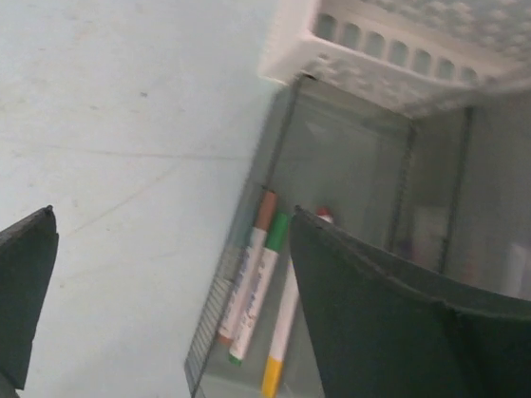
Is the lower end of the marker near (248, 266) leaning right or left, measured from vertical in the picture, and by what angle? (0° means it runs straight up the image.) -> left by 18 deg
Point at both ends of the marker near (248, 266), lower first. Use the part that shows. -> (223, 344) and (272, 192)
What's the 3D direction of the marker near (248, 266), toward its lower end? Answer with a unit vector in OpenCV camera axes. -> x=-0.30, y=0.95, z=-0.06
